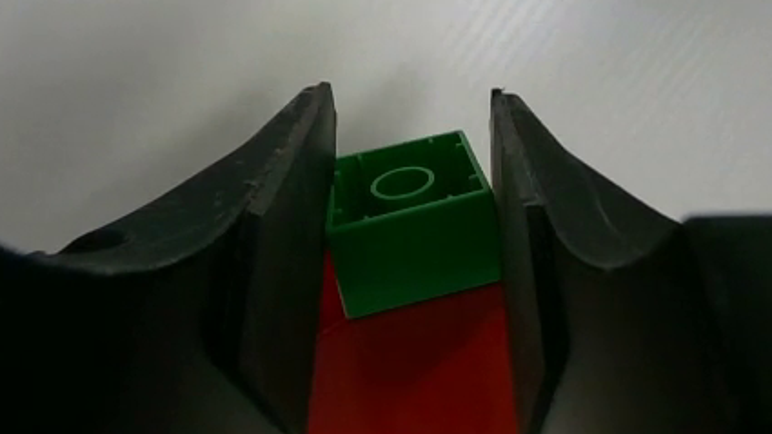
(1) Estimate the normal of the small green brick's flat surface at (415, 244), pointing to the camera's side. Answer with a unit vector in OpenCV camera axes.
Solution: x=0.07, y=0.34, z=-0.94
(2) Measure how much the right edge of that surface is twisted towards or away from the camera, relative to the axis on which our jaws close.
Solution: away by 8°
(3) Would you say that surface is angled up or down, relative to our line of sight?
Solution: down
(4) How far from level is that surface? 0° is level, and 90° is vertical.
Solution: 13°
